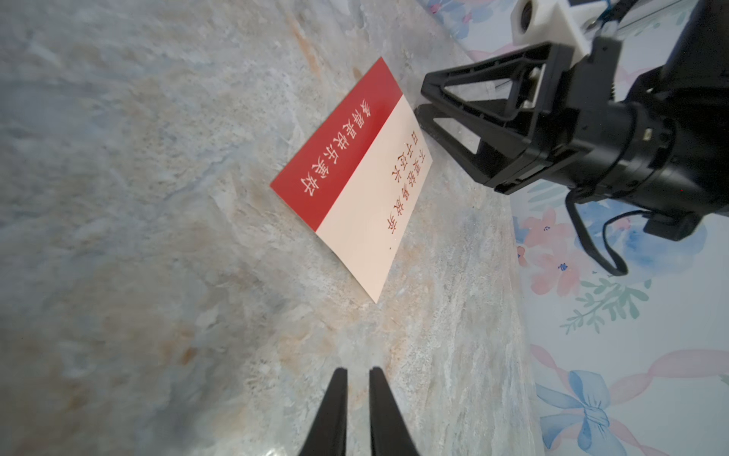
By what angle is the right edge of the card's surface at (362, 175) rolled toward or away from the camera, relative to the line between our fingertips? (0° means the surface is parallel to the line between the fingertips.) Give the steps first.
Normal (right, down, forward): x=0.71, y=-0.18, z=-0.69
Line between the fingertips: x=1.00, y=0.00, z=0.02
Result: away by 44°
